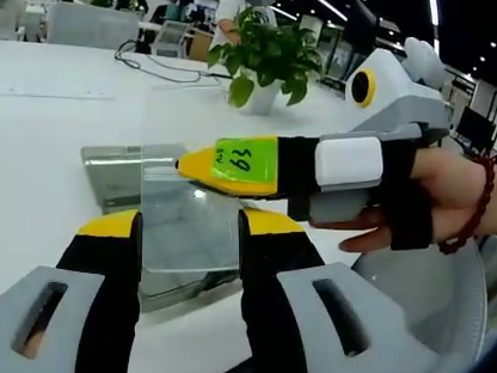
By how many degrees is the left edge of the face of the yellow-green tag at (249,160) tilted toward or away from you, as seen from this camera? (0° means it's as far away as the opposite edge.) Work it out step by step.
Normal (right, down, forward): (-0.07, -0.03, -1.00)
Result: 4° away from me.
